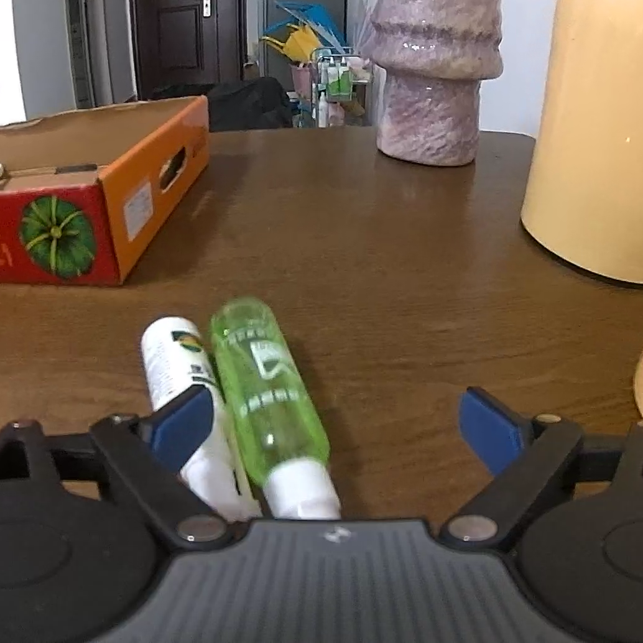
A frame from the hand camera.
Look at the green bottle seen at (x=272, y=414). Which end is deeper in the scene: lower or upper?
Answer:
upper
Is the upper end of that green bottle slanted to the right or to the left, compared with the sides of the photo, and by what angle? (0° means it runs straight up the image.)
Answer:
left by 18°
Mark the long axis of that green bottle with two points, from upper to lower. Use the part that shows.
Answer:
(x=236, y=300) and (x=311, y=527)
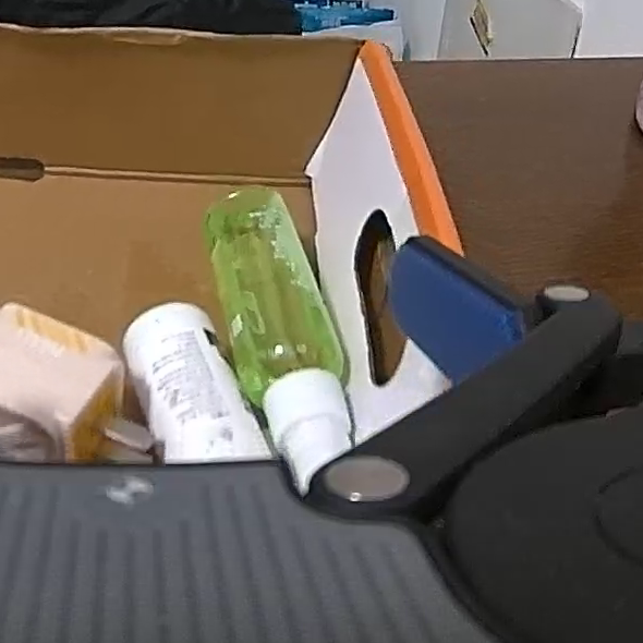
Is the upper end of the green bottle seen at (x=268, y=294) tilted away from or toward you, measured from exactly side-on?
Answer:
away
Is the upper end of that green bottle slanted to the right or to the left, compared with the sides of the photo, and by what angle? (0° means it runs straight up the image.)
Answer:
left by 16°
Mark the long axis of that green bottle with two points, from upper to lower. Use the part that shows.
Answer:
(x=238, y=189) and (x=298, y=398)
